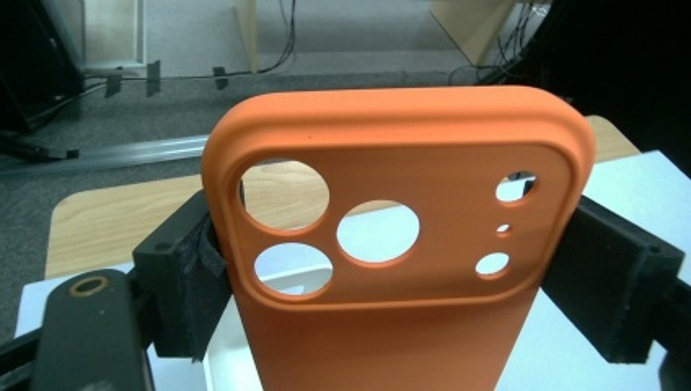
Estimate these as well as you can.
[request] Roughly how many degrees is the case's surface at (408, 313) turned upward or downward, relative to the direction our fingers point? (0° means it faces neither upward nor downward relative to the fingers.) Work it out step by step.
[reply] Normal (right, down, forward): (0.04, 0.49, -0.87)
Fingers: (0.00, -0.30, 0.95)
Result: Down by 12 deg
